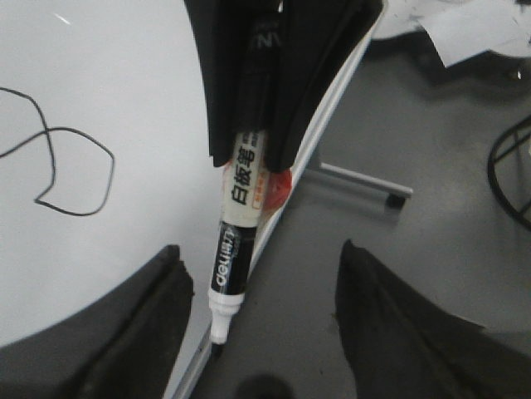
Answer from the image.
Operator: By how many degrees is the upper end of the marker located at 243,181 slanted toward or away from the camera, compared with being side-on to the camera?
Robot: 20 degrees toward.
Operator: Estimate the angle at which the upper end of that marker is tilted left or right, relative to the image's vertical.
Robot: 8 degrees right.
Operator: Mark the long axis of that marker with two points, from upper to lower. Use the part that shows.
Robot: 267,12 and 218,352
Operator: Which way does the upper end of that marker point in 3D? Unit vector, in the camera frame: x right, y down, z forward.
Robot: x=0.15, y=-0.93, z=-0.33
